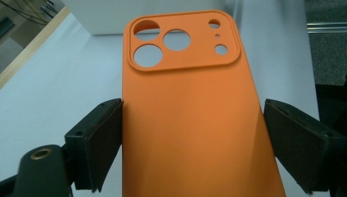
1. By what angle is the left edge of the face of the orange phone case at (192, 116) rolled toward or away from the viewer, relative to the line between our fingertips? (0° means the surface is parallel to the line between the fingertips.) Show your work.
Normal (right, down, forward): (-0.01, -0.34, -0.94)
Line between the fingertips: (1.00, 0.00, 0.00)
Result: Away by 1 degree
